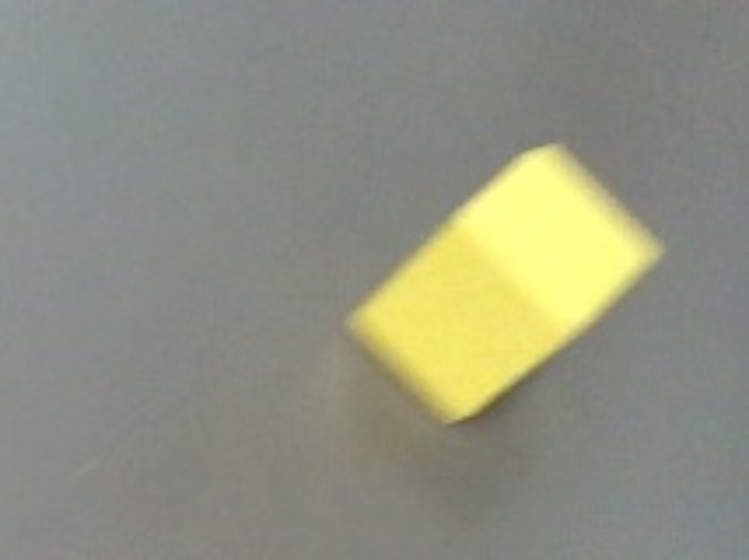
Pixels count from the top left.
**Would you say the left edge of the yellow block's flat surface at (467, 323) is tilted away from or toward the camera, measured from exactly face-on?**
away from the camera

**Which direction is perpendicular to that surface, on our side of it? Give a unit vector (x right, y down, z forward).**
x=-0.35, y=0.29, z=-0.89

